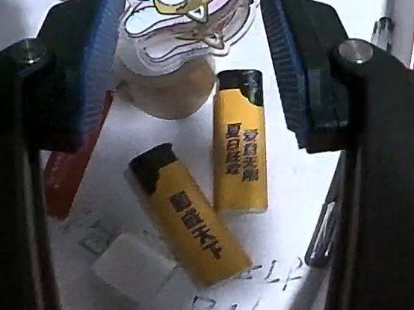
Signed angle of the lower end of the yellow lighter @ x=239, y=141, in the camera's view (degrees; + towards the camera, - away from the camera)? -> 14
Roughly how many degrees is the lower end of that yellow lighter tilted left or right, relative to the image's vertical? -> 1° right.
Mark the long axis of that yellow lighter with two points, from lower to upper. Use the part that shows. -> x=240, y=212 and x=238, y=69
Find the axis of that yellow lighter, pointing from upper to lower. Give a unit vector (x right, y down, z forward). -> x=-0.02, y=0.98, z=-0.21
